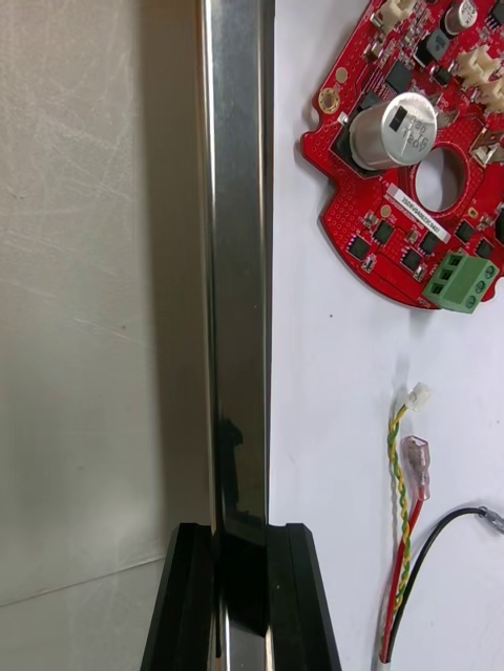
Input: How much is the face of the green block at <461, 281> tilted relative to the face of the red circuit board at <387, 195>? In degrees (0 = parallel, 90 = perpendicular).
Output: 64 degrees
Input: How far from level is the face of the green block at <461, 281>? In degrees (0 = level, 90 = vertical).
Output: 72 degrees
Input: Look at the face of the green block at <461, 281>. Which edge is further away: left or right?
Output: the left edge
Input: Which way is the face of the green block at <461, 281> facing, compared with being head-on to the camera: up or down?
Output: up
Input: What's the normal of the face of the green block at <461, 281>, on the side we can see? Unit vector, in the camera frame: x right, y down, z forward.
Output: [-0.65, -0.31, -0.70]
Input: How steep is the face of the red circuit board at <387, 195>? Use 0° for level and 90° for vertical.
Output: 12 degrees
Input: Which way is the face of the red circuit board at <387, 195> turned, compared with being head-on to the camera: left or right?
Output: right
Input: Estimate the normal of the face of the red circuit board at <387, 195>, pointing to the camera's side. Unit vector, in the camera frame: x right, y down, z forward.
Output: [0.23, 0.22, -0.95]
